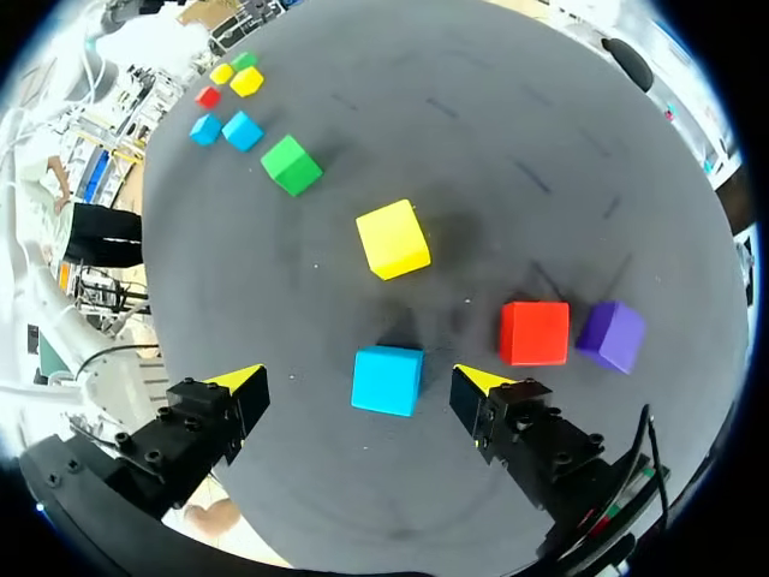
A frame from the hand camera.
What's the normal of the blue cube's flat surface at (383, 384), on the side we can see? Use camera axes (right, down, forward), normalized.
x=-0.22, y=-0.15, z=-0.96
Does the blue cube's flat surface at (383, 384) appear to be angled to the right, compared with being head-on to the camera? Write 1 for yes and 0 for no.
0
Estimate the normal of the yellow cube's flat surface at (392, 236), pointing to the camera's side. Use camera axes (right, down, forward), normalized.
x=-0.23, y=-0.12, z=-0.97
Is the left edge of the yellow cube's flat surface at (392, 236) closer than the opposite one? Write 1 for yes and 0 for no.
0
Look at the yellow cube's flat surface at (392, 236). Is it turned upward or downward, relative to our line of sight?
Upward.
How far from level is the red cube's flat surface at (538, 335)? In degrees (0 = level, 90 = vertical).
2 degrees.
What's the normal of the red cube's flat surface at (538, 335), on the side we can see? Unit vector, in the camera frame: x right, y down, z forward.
x=-0.26, y=-0.14, z=-0.95
